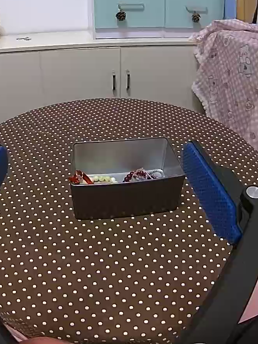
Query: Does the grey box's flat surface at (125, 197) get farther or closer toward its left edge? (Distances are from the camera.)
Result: Closer.
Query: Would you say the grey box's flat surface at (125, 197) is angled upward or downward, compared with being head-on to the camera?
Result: Down.
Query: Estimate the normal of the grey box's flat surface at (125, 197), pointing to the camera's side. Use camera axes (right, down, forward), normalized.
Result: [0.17, 0.66, -0.74]
